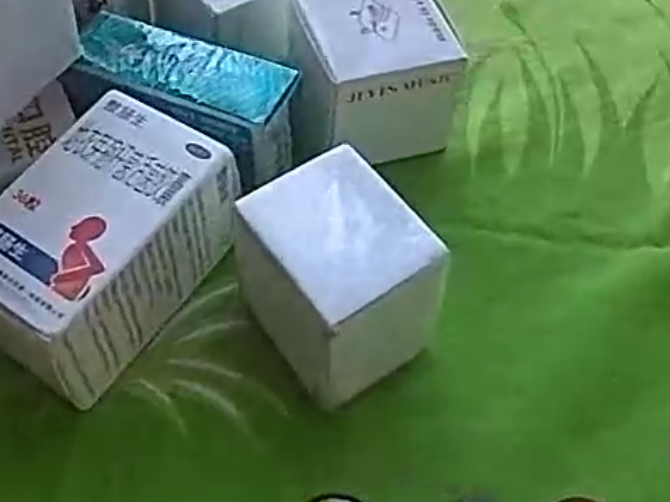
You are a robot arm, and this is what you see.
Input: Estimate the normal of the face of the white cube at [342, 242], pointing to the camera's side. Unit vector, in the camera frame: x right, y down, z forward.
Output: (0.01, -0.54, -0.84)
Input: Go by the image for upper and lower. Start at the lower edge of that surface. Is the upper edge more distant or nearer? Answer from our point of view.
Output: more distant
